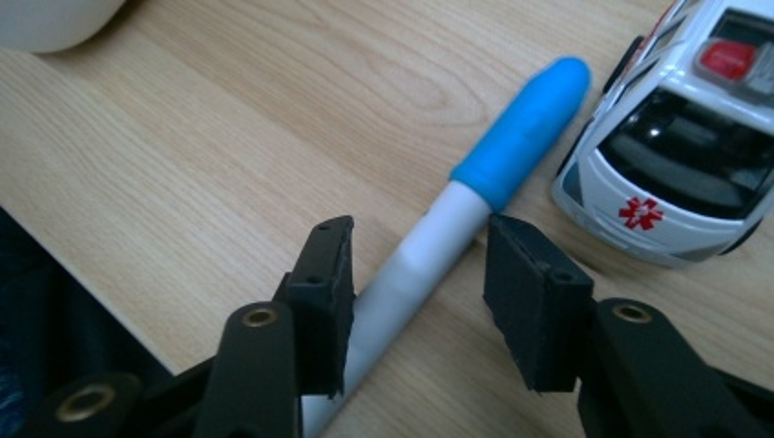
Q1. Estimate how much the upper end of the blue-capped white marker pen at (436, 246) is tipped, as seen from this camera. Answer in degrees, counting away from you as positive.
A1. 4

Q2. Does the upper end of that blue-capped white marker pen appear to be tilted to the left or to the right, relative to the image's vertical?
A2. right

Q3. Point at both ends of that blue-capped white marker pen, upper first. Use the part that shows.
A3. (575, 57) and (300, 430)

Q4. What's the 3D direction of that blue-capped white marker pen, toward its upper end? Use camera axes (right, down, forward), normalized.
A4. x=0.60, y=-0.80, z=0.04

